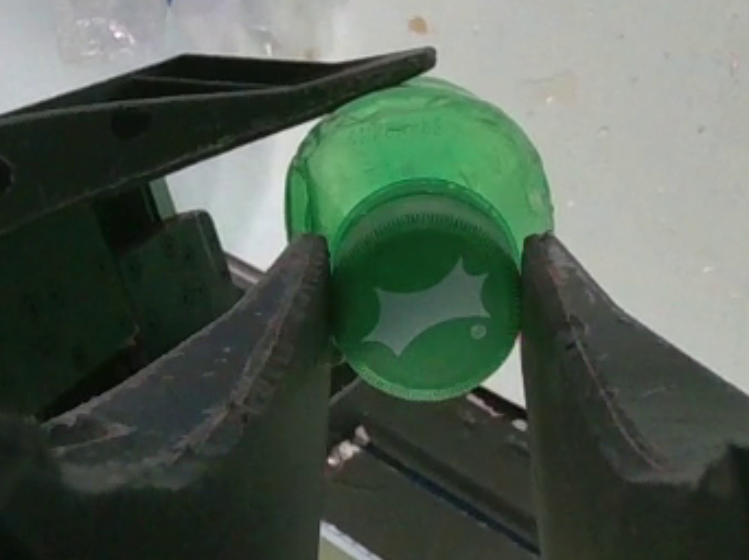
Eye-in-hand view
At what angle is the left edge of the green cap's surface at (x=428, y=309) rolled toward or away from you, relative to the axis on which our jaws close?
1° toward
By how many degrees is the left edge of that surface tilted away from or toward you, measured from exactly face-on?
0°
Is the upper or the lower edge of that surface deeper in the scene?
lower
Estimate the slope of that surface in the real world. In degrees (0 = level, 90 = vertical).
34°
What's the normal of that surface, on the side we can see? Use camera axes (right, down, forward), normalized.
(-0.05, 0.36, -0.93)
